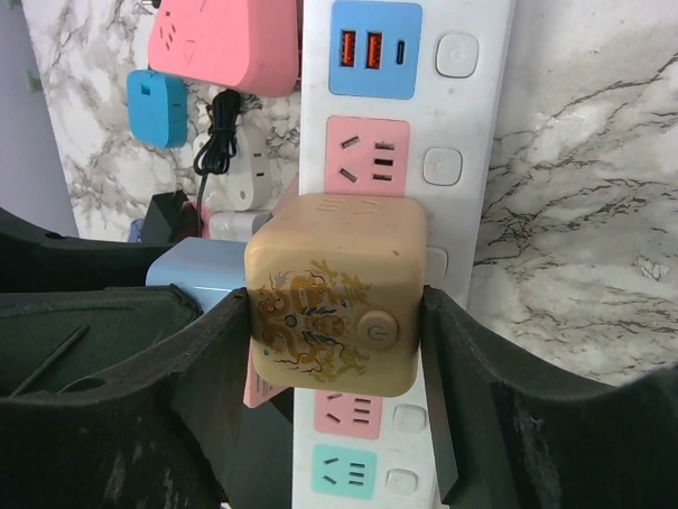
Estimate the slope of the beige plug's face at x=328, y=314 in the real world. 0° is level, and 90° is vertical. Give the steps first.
Normal (right, down, forward): x=-0.21, y=0.30, z=-0.93
Up: x=-0.66, y=0.23, z=-0.71
Result: 29 degrees.

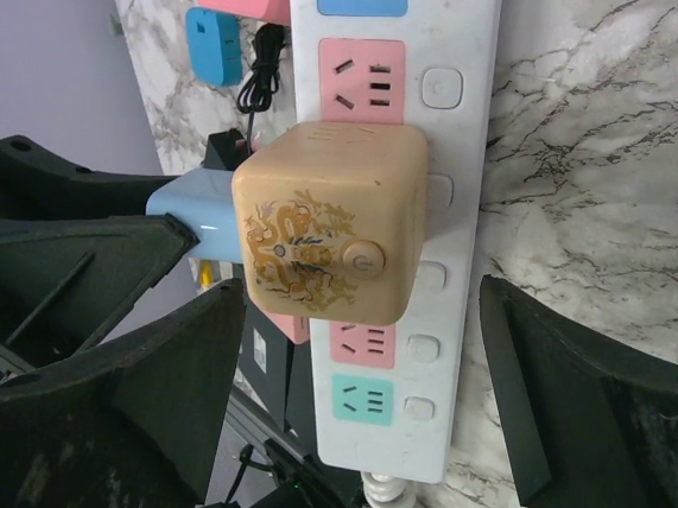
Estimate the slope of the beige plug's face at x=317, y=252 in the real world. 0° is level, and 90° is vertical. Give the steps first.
Normal (right, down, forward): x=-0.26, y=0.46, z=-0.85
Up: x=-0.80, y=0.31, z=-0.51
Result: 38 degrees.

